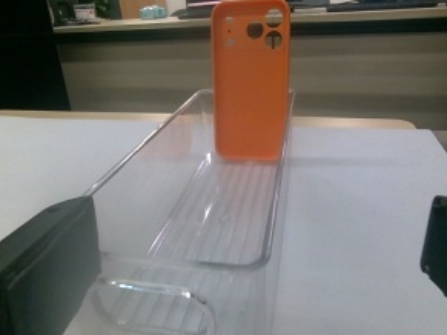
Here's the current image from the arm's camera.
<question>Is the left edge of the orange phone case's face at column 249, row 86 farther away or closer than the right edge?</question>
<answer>farther away</answer>
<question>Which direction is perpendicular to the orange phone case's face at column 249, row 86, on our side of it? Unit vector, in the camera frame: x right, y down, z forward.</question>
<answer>x=-0.22, y=0.24, z=-0.95</answer>
